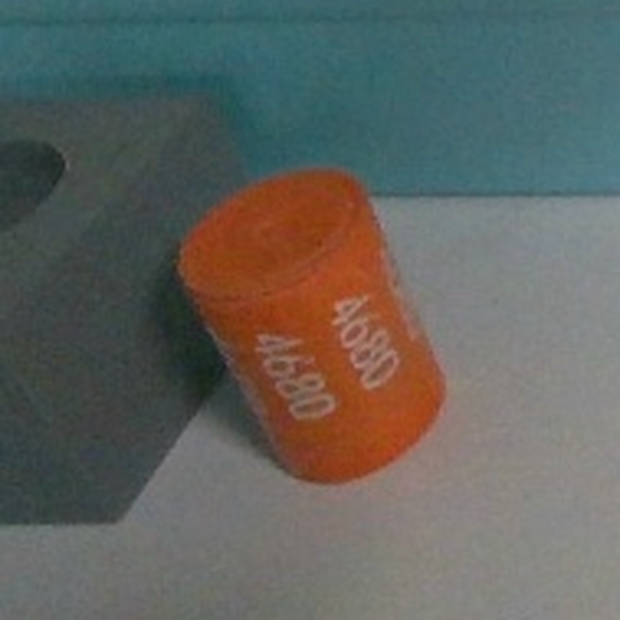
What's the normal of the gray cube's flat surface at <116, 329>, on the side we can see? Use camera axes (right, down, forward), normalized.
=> x=0.85, y=0.06, z=-0.53
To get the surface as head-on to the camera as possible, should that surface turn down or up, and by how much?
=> Turn it 7° up.
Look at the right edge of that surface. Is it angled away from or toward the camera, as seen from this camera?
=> Away.
